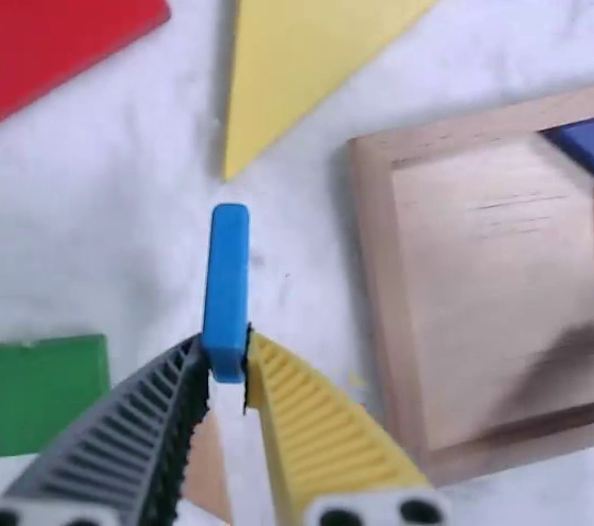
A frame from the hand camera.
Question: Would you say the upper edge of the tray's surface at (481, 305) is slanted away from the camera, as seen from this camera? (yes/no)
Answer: no

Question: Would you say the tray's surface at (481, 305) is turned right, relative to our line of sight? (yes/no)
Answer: yes

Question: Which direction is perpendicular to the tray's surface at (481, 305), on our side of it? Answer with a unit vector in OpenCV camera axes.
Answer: [0.19, 0.17, -0.97]

